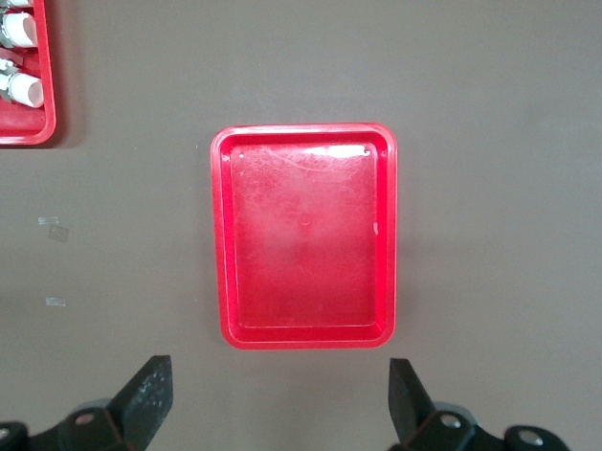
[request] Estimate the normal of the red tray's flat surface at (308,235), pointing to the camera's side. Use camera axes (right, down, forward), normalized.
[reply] x=-0.03, y=0.12, z=-0.99
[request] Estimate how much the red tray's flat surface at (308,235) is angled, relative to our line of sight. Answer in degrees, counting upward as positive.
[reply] -8
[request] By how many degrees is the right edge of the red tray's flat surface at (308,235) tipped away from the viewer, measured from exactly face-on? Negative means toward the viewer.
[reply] -1
